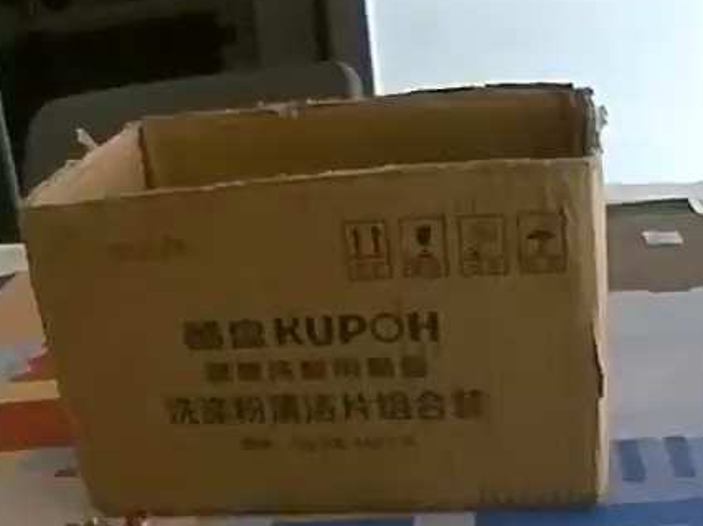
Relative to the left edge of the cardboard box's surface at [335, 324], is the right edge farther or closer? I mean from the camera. Closer
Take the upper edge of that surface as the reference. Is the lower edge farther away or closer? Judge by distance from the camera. Farther away
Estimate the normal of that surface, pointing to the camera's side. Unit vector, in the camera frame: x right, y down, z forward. x=-0.19, y=0.37, z=-0.91
